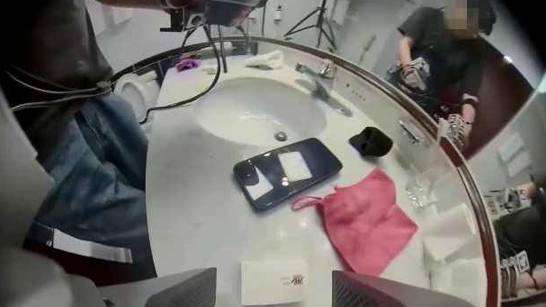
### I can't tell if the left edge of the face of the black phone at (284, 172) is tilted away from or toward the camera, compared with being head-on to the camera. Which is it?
Toward

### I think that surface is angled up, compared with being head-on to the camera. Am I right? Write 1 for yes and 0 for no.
1

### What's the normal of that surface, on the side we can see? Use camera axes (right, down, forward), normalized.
(0.10, -0.70, -0.70)

